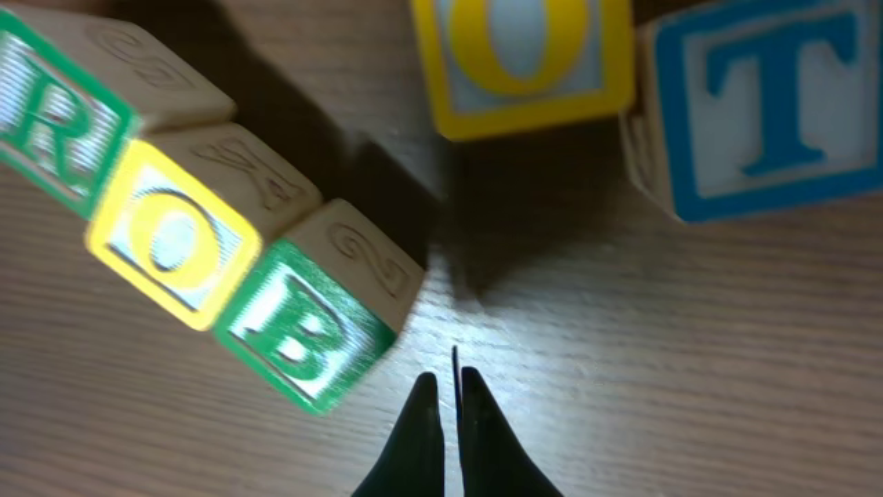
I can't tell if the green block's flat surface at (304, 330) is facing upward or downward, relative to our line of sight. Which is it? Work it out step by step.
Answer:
Normal (right, down, forward): [-0.14, 0.33, -0.93]
Result: Downward
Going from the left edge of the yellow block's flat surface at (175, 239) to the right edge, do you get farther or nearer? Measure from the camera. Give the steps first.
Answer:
Normal (right, down, forward): [-0.14, 0.33, -0.93]
Result: Nearer
